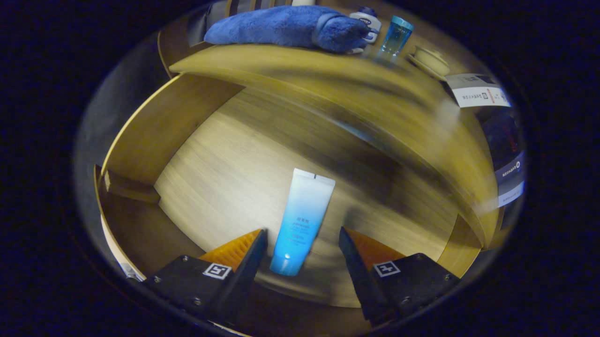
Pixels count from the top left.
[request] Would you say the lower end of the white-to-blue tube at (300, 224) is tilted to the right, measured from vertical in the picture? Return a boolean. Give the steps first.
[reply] Ends: lower (282, 275); upper (316, 173)
Result: false
